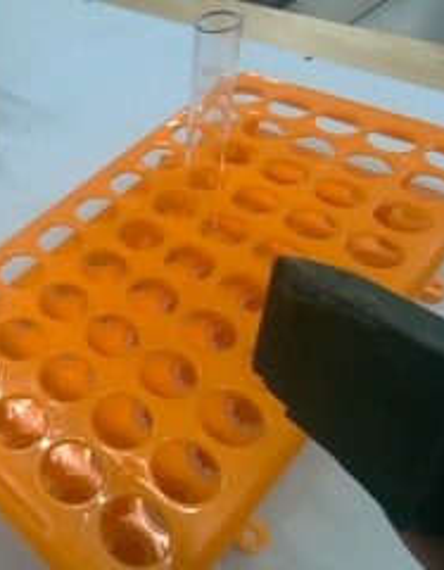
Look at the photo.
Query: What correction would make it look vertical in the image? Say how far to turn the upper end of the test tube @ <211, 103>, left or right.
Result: turn it left by 5°
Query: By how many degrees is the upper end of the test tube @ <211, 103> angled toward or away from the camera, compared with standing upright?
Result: toward by 9°
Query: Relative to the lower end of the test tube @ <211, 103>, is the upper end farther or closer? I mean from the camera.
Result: closer
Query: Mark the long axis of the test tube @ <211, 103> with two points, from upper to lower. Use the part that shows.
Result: <218, 10> and <204, 188>
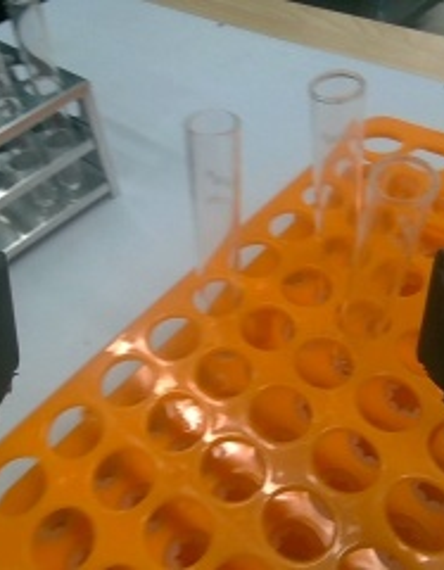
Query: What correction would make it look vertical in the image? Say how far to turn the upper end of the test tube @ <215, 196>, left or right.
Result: turn it right by 1°
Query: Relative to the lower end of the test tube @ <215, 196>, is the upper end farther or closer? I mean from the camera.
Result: closer
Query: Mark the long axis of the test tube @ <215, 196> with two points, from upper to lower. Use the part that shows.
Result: <214, 109> and <215, 278>
